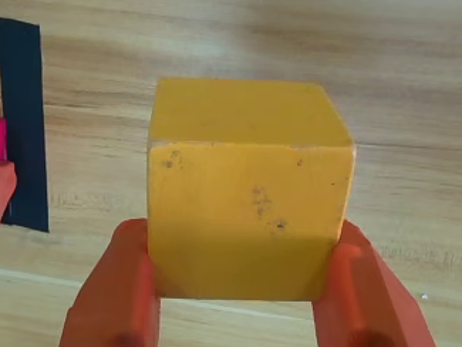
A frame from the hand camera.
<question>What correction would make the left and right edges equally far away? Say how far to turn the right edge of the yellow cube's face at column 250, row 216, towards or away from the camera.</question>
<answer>turn it 5 deg towards the camera</answer>
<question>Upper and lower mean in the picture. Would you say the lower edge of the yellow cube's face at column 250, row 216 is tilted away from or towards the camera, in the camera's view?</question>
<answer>away</answer>
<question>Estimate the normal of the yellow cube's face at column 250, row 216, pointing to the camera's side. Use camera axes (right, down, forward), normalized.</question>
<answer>(0.05, 0.46, -0.88)</answer>
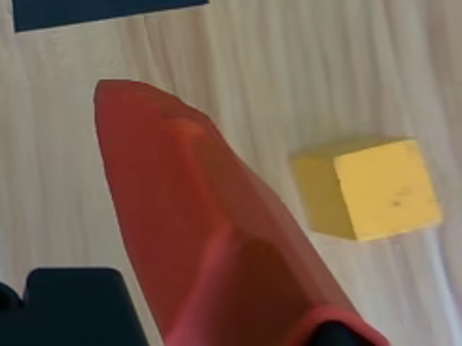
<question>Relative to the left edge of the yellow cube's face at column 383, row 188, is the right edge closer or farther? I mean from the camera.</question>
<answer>farther</answer>
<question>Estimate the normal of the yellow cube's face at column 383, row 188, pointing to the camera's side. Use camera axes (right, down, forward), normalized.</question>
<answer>(0.39, 0.05, -0.92)</answer>
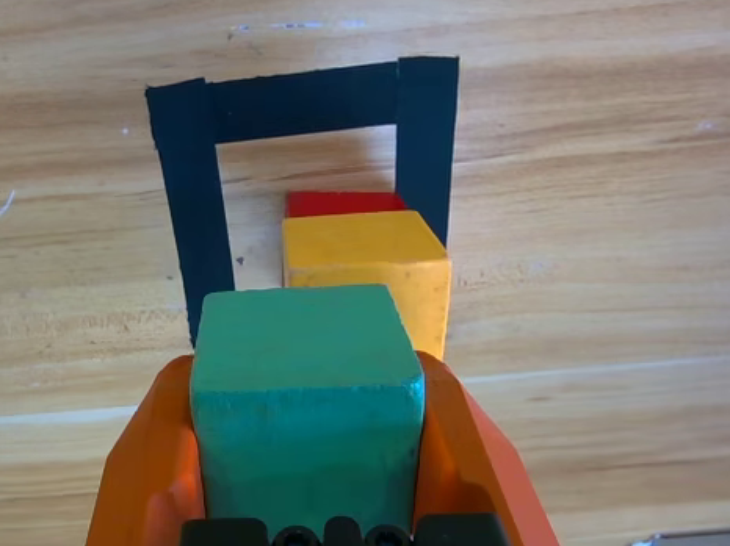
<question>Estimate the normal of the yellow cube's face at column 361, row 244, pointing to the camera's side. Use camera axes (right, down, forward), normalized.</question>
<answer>(0.01, -0.90, -0.43)</answer>
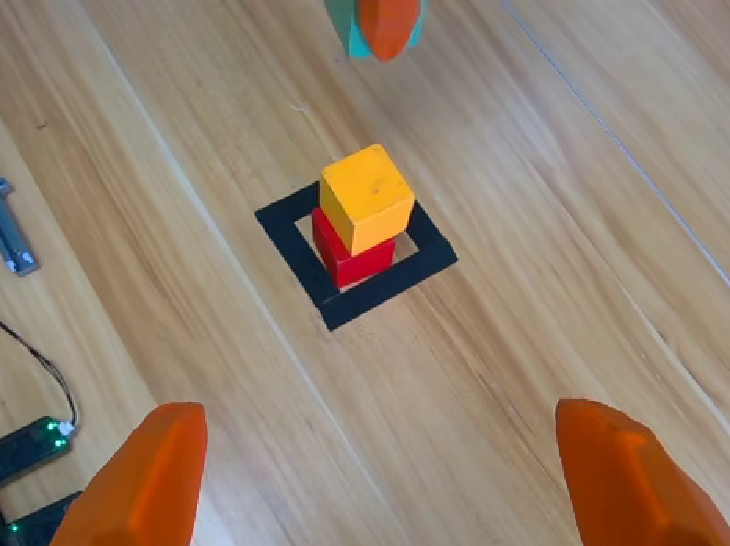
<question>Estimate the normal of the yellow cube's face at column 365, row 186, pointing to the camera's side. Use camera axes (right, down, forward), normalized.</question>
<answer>(0.06, -0.43, -0.90)</answer>
